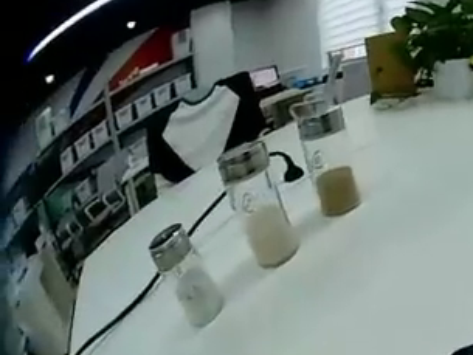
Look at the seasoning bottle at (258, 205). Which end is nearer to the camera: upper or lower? upper
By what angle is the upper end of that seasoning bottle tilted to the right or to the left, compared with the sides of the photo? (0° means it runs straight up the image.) left by 23°
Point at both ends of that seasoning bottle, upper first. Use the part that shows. (235, 147) and (285, 261)
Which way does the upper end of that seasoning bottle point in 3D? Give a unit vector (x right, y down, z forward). [-0.43, -0.88, -0.23]
